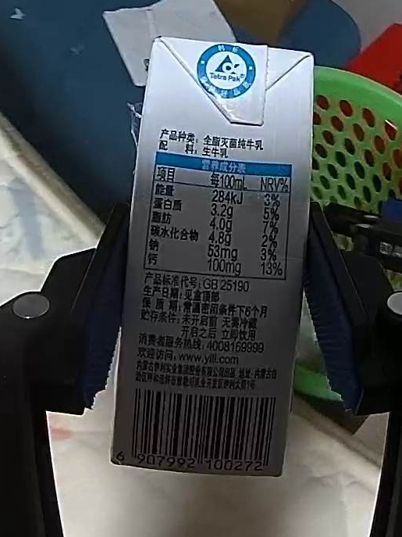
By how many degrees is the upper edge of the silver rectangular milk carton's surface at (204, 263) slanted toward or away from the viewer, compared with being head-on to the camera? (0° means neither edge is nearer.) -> 2 degrees toward the viewer.
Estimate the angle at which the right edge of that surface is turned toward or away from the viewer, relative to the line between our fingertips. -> 1 degree away from the viewer.
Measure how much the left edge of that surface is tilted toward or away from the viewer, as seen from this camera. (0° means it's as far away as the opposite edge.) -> 1 degree toward the viewer.
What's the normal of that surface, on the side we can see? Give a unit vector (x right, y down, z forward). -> (0.01, 0.04, -1.00)
